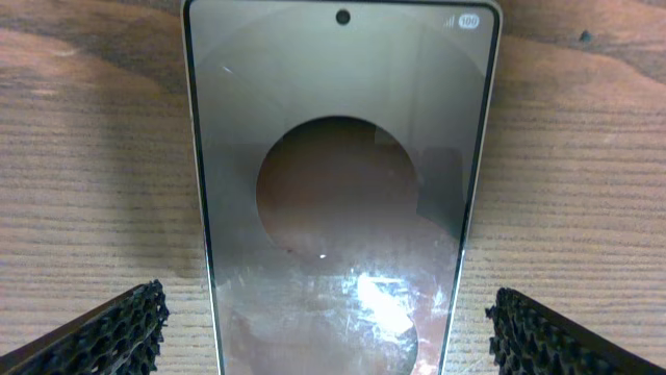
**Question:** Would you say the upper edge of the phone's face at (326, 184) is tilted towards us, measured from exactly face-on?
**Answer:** yes

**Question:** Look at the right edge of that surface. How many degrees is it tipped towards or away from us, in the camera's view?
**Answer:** away by 2°

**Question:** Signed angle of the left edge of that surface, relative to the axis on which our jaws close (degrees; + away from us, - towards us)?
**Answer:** -3

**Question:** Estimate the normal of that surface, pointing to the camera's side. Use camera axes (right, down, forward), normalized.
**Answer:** (0.05, 0.33, -0.94)

